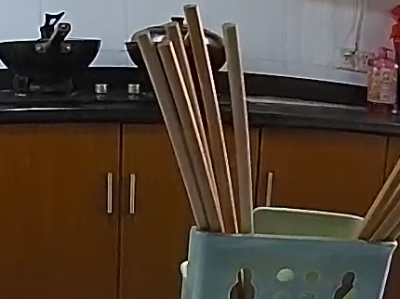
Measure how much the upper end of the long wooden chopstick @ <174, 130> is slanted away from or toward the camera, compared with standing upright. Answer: 23 degrees toward the camera.
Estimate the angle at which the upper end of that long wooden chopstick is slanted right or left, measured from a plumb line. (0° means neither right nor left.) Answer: 18 degrees left.
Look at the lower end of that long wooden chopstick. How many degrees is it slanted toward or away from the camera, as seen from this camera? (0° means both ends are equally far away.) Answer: 28 degrees away from the camera.
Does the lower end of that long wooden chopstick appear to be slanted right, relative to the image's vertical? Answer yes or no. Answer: Yes.
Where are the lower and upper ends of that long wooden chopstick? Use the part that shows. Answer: <203, 230> and <142, 31>
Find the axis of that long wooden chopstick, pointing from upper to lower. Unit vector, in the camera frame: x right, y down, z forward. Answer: [0.22, 0.84, 0.50]
